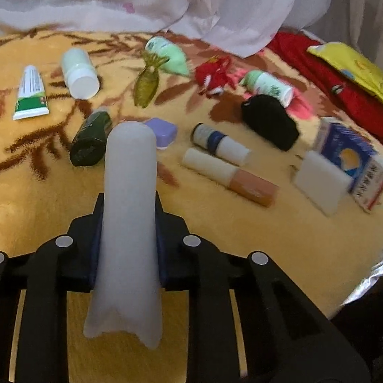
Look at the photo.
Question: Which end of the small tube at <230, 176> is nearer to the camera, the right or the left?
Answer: Right

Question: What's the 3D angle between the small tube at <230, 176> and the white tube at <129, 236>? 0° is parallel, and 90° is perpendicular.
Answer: 49°

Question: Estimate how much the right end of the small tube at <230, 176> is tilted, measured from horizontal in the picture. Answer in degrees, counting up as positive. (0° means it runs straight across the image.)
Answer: -26

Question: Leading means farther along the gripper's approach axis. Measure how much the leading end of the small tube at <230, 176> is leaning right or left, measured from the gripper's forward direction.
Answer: Left by 46°

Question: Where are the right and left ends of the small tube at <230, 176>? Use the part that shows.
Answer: <275, 198> and <184, 154>

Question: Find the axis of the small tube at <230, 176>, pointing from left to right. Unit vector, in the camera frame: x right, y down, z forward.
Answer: x=0.83, y=0.46, z=-0.30

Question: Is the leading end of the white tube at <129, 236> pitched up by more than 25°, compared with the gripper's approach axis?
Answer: Yes

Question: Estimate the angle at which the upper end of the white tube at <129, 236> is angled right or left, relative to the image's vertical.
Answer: Right by 2°

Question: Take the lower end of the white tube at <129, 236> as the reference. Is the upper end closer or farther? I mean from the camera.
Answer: Farther

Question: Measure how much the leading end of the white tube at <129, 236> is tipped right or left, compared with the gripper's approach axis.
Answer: Right by 2°

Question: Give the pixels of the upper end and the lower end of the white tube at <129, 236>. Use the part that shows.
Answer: <132, 121> and <125, 348>

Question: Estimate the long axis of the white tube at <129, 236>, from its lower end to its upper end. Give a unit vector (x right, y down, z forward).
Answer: x=-0.13, y=-0.88, z=0.46

